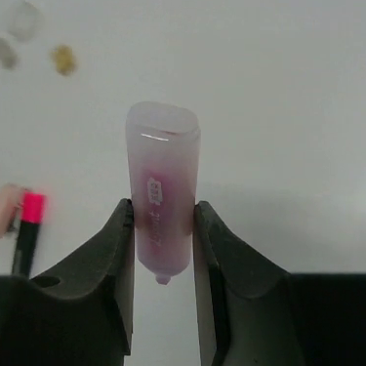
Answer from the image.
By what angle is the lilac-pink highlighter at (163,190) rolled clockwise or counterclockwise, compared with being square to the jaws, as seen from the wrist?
Counterclockwise by 1°
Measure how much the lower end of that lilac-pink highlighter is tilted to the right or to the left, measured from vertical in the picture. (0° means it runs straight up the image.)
To the right by 2°
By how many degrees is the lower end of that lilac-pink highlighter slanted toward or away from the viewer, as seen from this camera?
Away from the viewer by 43°
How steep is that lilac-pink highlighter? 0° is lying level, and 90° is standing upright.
42°
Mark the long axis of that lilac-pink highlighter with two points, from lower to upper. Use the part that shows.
(166,284) and (159,101)
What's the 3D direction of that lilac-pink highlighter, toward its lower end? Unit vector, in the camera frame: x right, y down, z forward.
[0.00, 0.77, 0.63]
